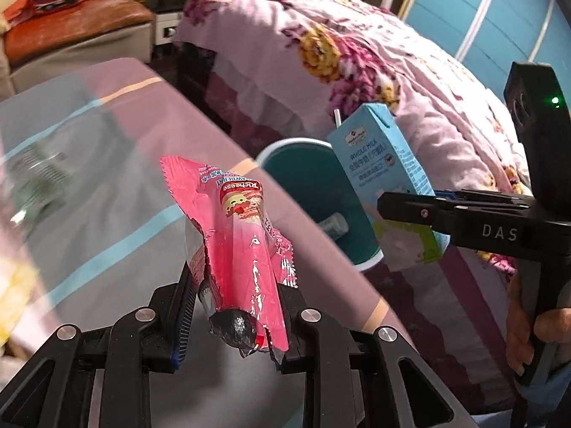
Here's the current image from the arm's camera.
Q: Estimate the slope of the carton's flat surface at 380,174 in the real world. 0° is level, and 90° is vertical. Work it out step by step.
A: Normal (right, down, forward): (-0.60, 0.21, -0.77)
Up: (0.34, -0.51, -0.79)
Result: 73 degrees
